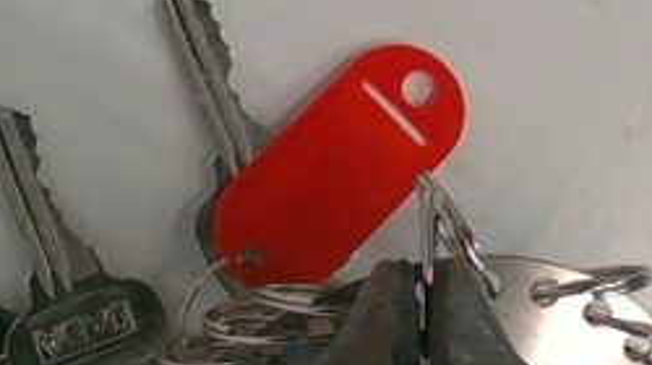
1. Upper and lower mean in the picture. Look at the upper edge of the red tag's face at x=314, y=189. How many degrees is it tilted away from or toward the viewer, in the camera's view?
0°
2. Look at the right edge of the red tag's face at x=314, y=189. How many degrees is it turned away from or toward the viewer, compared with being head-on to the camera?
away by 1°
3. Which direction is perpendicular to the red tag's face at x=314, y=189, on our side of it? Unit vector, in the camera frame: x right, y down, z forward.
[0.04, -0.01, -1.00]
